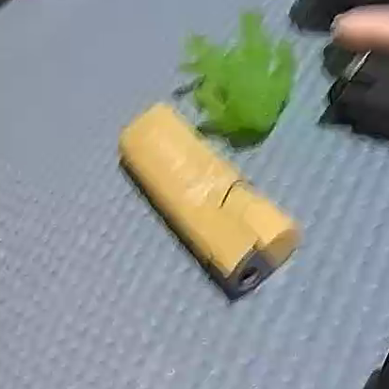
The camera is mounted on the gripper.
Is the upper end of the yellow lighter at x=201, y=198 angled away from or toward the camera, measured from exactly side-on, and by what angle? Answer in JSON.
{"direction": "away", "degrees": 45}

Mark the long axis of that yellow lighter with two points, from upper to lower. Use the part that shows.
x=133, y=118 and x=273, y=274

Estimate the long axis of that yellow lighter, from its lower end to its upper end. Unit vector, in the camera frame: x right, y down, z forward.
x=-0.49, y=-0.52, z=0.69

